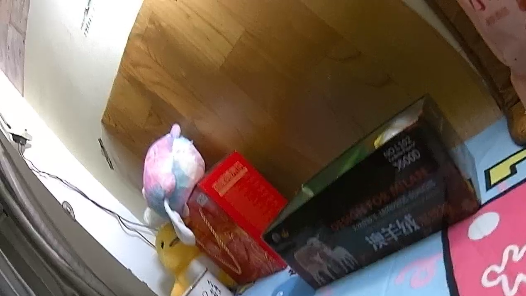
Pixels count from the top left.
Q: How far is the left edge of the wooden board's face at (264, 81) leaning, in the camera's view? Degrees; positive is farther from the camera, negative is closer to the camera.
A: 33
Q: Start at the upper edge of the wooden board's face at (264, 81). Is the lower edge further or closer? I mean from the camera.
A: Further
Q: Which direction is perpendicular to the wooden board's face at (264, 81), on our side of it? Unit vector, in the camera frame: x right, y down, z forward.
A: (-0.51, 0.47, -0.72)
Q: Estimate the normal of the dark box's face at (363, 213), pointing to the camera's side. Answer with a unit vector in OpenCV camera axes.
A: (-0.48, 0.36, -0.80)
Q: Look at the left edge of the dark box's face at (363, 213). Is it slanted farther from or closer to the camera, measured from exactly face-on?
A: Farther
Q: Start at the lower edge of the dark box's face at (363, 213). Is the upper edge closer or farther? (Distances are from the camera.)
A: Closer
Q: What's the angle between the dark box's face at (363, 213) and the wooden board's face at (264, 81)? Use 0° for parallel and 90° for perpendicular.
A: 8°
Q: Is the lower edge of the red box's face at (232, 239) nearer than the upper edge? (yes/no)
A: No
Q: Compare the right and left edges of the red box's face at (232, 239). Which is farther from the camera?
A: Left
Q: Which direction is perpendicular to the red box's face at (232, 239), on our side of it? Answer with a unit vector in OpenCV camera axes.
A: (-0.55, 0.49, -0.68)
